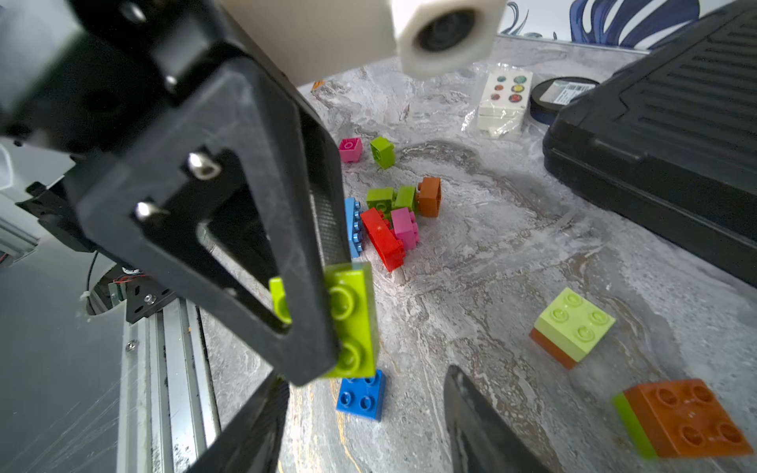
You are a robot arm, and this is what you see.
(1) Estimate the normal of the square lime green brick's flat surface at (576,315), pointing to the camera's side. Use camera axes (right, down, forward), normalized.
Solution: (-0.21, -0.60, -0.77)
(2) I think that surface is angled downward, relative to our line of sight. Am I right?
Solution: No
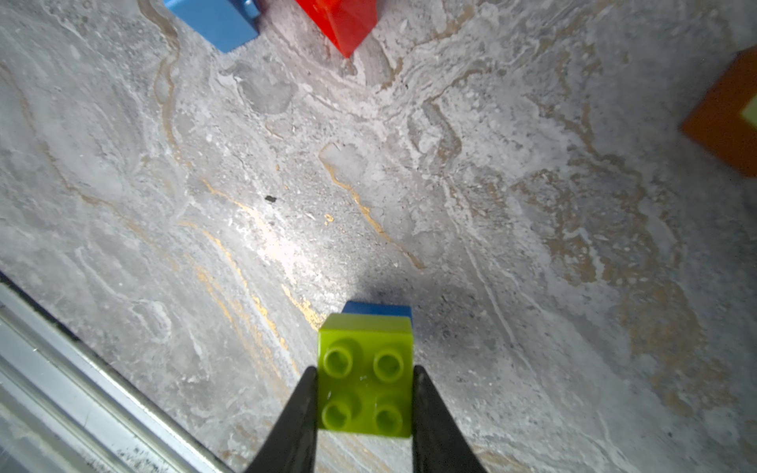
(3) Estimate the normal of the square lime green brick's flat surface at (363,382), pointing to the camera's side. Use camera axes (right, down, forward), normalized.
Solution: (-0.05, -0.06, -1.00)
